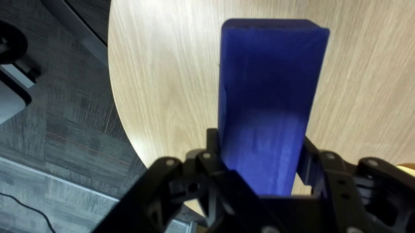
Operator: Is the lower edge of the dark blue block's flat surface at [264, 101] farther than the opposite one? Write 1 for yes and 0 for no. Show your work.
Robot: Normal (right, down, forward): [-0.07, 0.42, -0.91]
Result: 1
